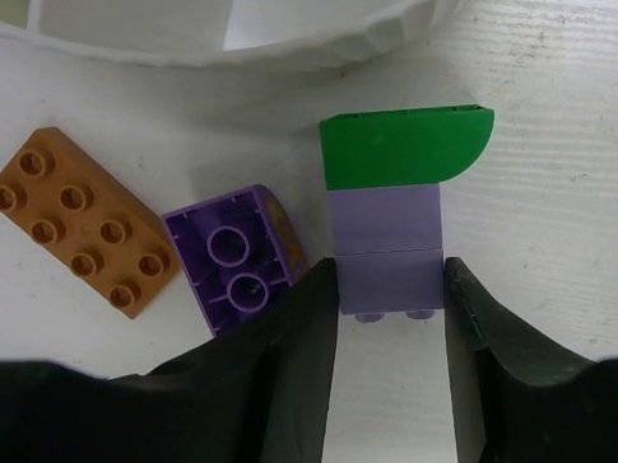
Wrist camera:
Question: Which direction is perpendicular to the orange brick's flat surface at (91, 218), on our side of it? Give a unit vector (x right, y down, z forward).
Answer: [-0.19, 0.26, -0.94]

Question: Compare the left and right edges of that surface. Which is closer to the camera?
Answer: right

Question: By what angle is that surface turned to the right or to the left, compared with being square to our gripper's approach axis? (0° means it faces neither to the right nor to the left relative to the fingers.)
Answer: 0°

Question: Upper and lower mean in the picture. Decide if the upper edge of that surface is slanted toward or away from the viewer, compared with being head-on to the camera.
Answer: toward

